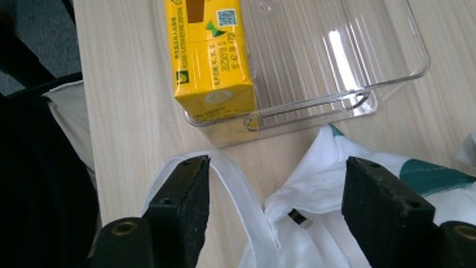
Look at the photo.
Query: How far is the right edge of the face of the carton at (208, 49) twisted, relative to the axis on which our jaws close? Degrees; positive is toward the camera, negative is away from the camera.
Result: 5
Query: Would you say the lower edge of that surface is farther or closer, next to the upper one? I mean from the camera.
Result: Closer
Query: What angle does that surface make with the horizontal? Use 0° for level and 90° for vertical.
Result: 2 deg
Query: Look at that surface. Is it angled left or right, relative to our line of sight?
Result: Left
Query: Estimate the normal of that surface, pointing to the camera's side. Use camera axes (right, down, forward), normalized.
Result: (-0.12, -0.23, -0.97)
